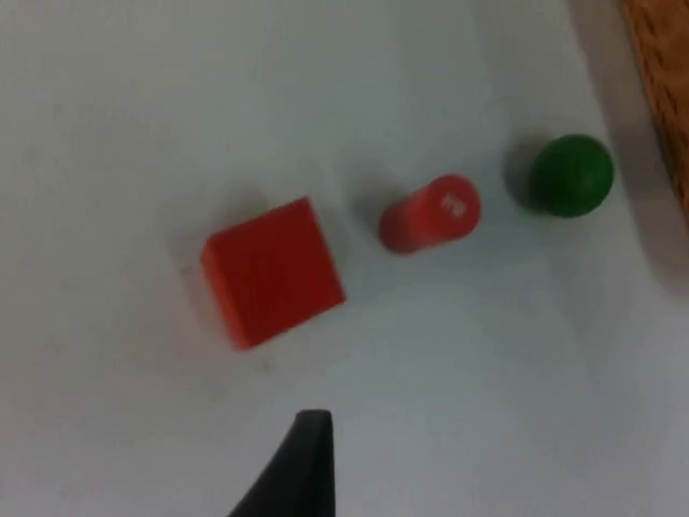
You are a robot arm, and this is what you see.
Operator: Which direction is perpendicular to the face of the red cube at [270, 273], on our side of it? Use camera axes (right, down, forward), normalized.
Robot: x=0.26, y=-0.16, z=-0.95
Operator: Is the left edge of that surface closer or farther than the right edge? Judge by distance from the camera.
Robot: closer
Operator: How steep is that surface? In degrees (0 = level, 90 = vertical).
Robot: 1°
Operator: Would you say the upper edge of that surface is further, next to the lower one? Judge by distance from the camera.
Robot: yep
